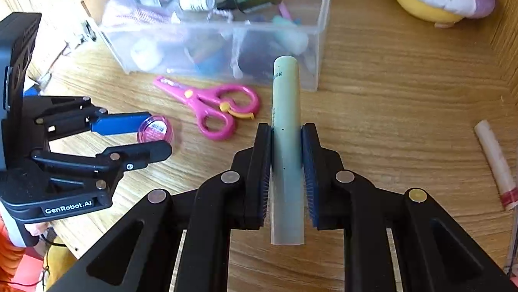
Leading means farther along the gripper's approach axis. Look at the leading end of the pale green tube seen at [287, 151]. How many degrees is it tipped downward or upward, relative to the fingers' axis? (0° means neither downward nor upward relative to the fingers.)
Up by 44 deg
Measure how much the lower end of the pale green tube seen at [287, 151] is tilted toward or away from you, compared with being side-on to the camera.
Toward by 15 deg
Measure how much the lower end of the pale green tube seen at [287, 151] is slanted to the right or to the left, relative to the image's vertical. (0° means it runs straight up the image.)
0 deg
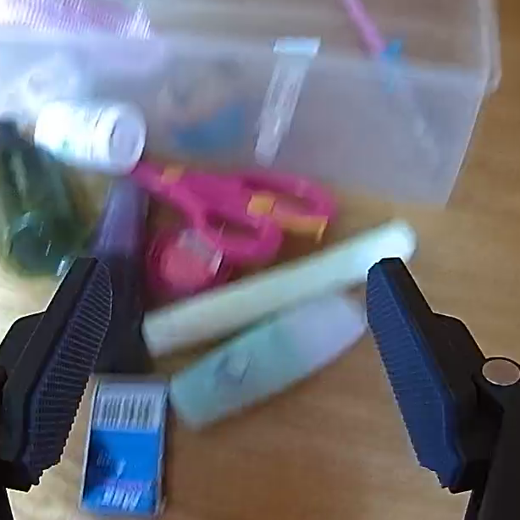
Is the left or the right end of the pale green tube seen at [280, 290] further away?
Right
